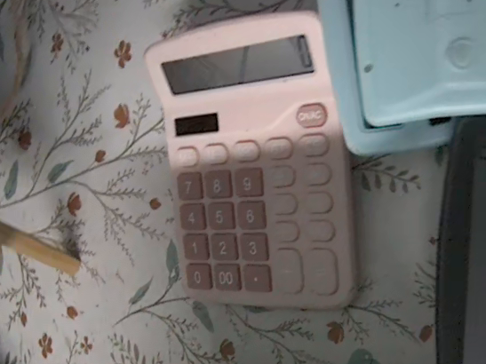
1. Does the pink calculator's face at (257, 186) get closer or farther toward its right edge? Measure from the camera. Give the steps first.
Normal (right, down, forward): (-0.60, 0.07, -0.80)
Result: closer
